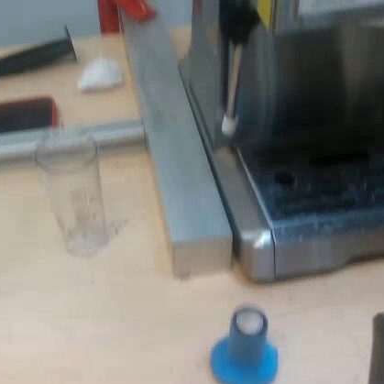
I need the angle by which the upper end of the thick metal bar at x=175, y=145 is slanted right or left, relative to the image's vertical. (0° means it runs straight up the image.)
Left by 15°.
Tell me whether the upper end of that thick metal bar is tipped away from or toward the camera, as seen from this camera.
Away.
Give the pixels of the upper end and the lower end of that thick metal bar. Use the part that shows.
x=139, y=8 and x=210, y=272
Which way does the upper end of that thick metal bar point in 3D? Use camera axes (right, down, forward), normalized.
[-0.19, -0.67, 0.72]
